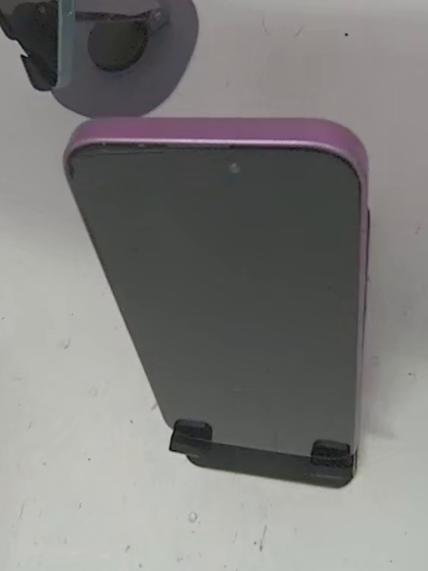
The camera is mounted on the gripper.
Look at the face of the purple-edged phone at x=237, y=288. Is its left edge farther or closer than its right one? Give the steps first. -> Normal (right, down, forward): [-0.14, 0.82, -0.55]
Result: Farther.
